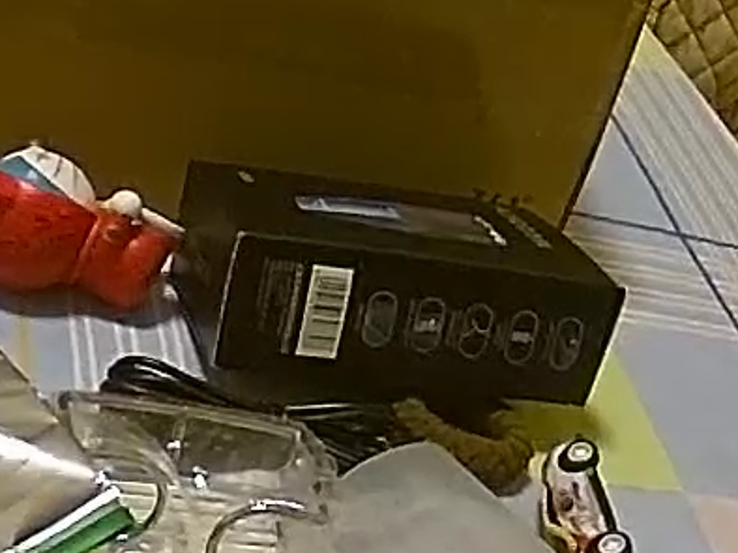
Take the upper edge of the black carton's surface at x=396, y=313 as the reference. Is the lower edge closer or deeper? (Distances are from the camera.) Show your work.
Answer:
Normal (right, down, forward): (0.30, 0.33, -0.90)
Result: deeper
